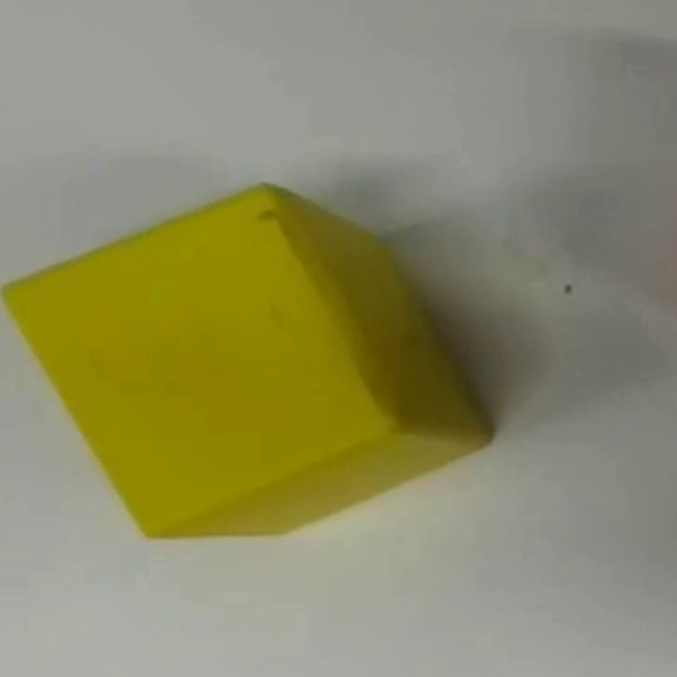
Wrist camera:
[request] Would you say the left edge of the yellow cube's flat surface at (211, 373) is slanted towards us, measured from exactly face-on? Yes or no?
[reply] no
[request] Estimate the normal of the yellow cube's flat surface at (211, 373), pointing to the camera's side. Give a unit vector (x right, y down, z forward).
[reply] (-0.38, -0.11, -0.92)
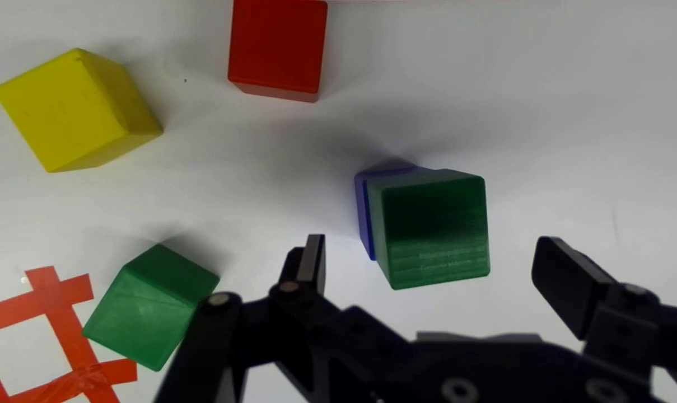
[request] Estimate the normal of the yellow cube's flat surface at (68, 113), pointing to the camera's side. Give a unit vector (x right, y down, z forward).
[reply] (0.07, 0.16, -0.98)
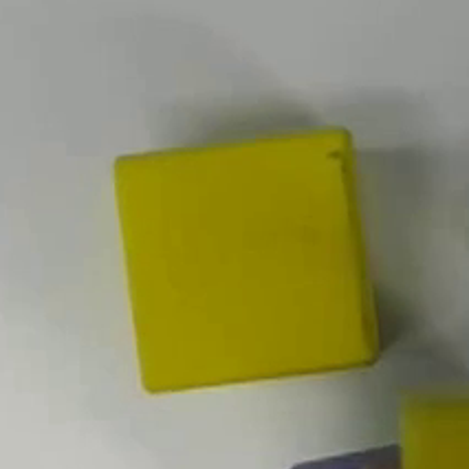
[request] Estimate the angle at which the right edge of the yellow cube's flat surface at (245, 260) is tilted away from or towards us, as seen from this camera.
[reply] towards by 6°
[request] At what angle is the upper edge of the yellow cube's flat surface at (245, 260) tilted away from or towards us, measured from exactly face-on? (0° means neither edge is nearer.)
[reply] away by 2°
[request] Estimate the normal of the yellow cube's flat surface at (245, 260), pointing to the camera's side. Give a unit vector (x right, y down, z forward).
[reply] (-0.11, -0.06, -0.99)
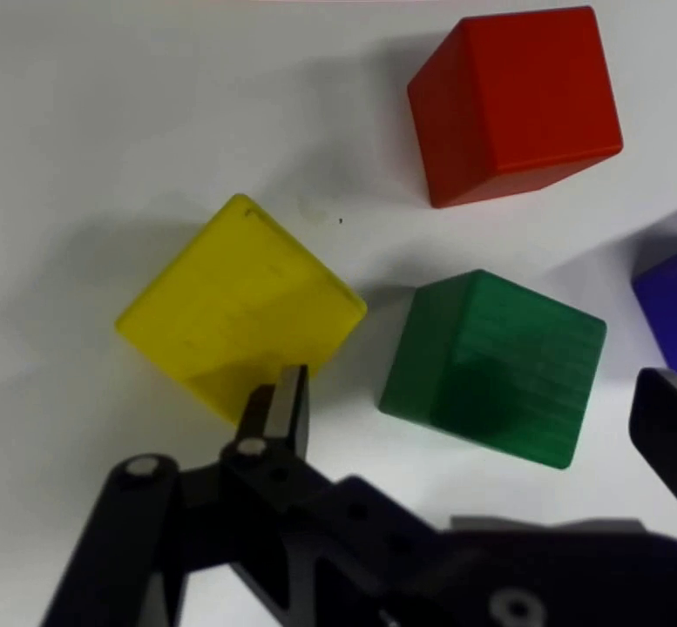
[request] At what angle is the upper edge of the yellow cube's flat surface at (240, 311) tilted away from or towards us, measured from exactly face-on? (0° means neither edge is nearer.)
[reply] away by 3°
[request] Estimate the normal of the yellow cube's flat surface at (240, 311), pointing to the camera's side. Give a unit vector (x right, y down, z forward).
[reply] (0.24, -0.04, -0.97)
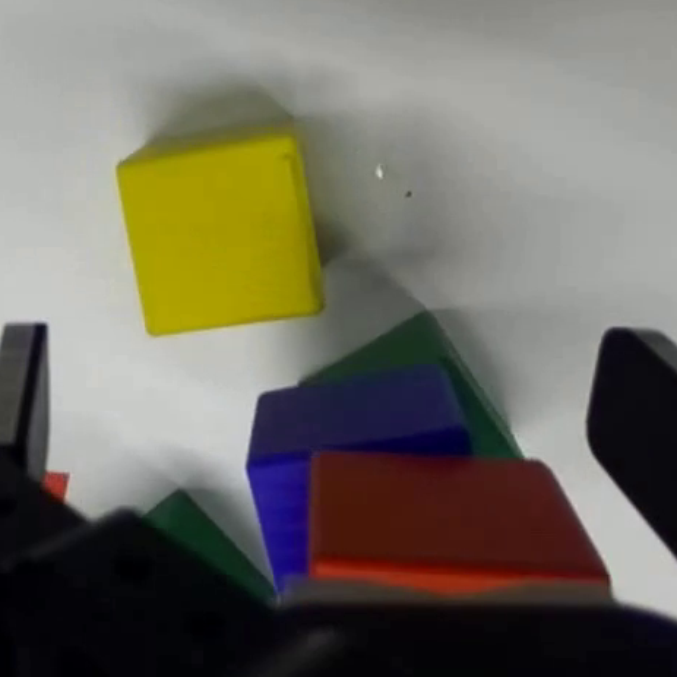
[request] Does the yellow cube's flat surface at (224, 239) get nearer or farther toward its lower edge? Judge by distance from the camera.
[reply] farther
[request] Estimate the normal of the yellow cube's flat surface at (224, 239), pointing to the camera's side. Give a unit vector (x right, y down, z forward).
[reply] (0.01, 0.29, -0.96)
